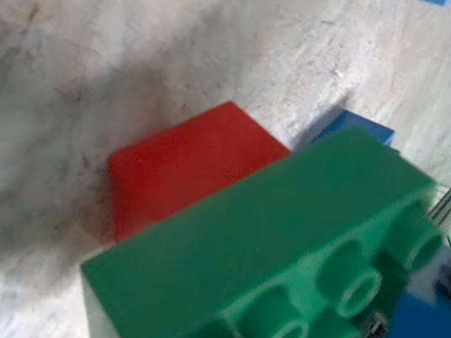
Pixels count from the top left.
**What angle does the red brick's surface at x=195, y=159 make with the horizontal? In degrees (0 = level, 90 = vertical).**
77°.

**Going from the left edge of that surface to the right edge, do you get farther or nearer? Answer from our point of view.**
Farther.

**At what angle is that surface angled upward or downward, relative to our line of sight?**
46° upward.

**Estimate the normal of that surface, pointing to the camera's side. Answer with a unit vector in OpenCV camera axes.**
x=0.32, y=-0.68, z=-0.66

